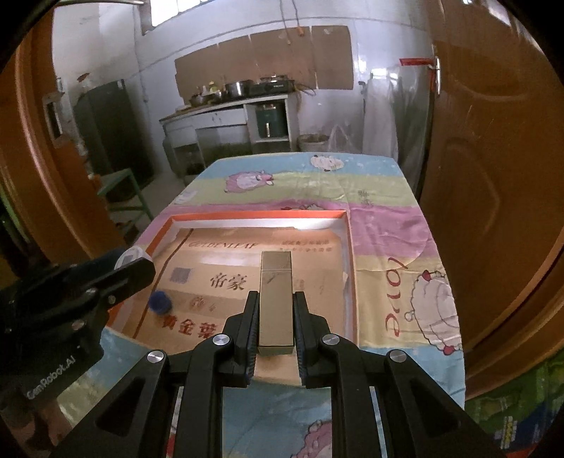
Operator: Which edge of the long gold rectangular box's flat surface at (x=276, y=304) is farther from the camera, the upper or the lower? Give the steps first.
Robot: Normal (right, down, forward): [0.02, -0.74, -0.67]
Result: the upper edge
